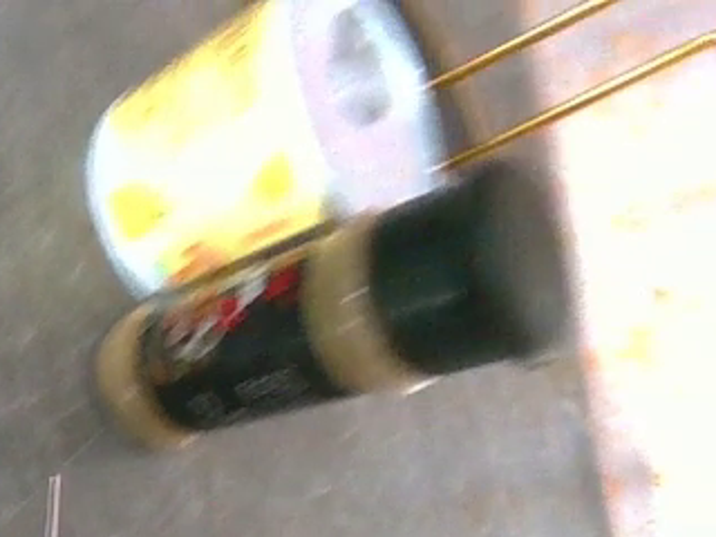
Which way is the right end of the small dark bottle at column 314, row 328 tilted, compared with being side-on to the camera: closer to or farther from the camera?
Closer

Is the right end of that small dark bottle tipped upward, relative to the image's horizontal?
Yes

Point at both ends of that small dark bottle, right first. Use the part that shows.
column 564, row 248 and column 103, row 397

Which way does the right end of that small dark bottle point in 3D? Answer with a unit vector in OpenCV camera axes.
(0.85, -0.28, -0.44)

